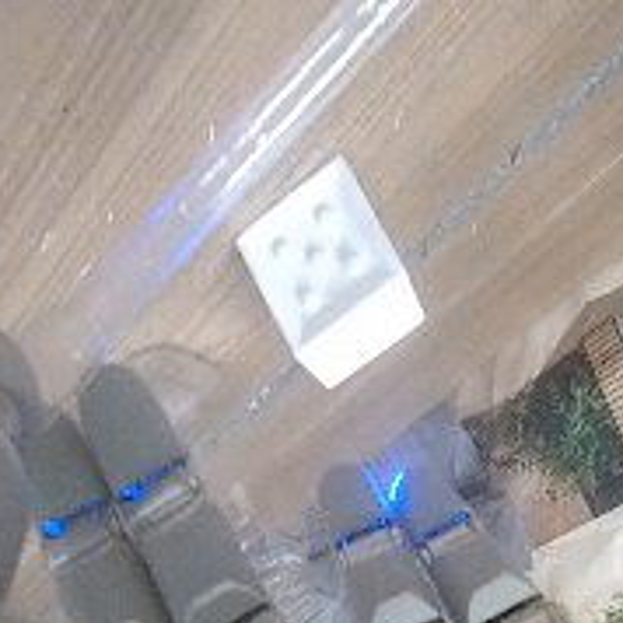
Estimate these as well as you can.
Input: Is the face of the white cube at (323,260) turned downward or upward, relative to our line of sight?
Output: up
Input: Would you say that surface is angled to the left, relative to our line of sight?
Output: yep
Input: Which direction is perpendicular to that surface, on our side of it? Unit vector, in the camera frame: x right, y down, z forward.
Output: x=-0.28, y=-0.36, z=-0.89
